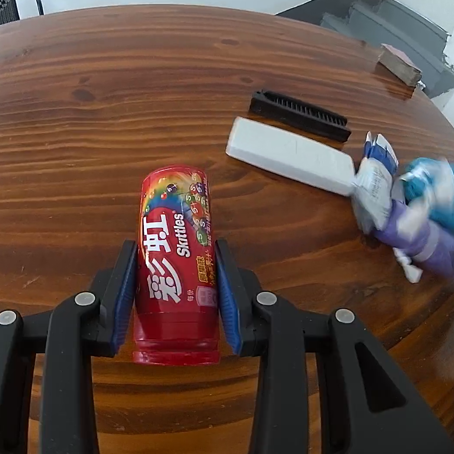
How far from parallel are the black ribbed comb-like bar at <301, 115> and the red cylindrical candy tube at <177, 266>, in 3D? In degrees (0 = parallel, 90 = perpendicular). 68°
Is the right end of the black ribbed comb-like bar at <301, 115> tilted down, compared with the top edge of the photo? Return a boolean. true
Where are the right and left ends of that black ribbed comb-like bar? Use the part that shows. <350, 135> and <251, 98>
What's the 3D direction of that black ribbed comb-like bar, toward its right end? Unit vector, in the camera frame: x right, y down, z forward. [0.95, 0.32, 0.07]
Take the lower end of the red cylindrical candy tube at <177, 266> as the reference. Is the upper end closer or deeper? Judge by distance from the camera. deeper
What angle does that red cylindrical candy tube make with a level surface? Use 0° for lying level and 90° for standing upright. 4°
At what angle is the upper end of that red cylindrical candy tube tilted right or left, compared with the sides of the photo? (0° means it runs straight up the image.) 2° left
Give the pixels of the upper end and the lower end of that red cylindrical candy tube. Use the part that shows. <174, 165> and <180, 366>
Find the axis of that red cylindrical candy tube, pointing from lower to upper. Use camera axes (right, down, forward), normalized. [-0.12, -0.91, 0.40]
